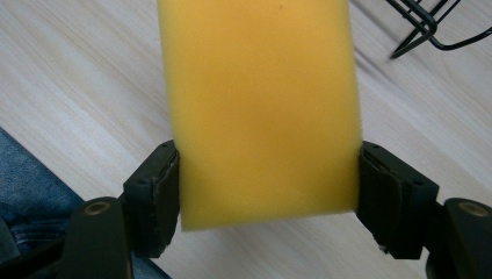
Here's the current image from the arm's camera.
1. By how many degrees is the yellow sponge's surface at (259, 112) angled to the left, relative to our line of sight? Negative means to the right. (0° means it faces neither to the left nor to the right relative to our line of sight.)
-4
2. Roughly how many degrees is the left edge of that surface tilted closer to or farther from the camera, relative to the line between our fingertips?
0 degrees
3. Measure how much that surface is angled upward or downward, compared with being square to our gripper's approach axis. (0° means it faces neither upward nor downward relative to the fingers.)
upward by 17 degrees
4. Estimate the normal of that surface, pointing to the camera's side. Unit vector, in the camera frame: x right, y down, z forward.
(0.01, 0.02, -1.00)
